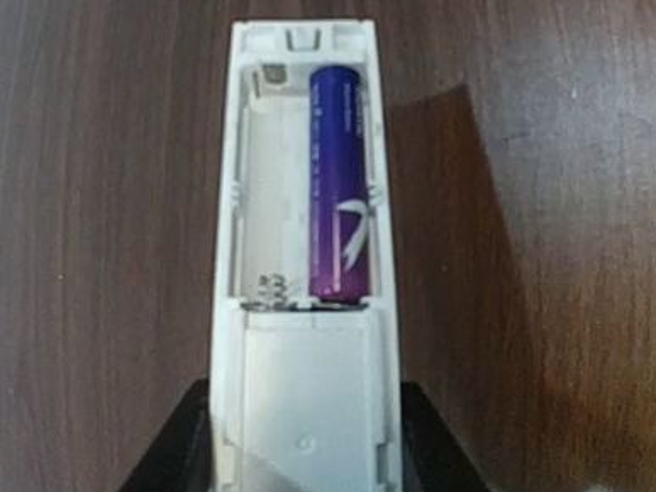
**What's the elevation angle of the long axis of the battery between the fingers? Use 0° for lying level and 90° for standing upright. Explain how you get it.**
Ends: lower x=340, y=303; upper x=335, y=66
Axis, upper to lower (right, down, forward): [0.01, 0.96, -0.28]
Up: [-0.60, 0.02, -0.80]
Result: 14 degrees

